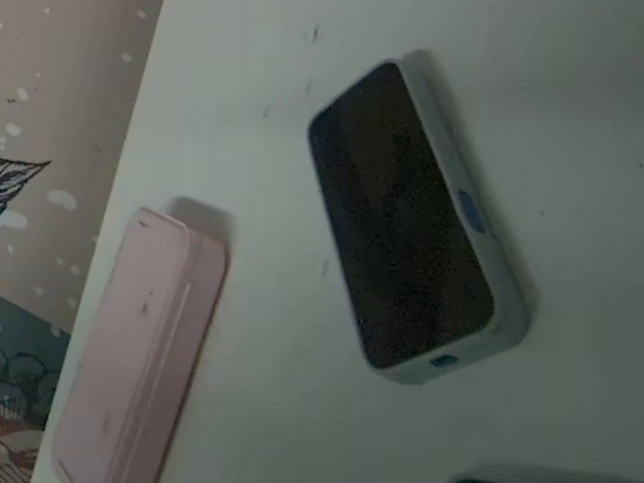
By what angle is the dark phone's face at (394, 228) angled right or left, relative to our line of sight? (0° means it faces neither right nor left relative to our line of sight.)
53° left

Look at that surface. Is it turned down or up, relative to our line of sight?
up

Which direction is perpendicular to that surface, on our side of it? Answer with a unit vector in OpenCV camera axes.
[-0.79, -0.31, -0.53]

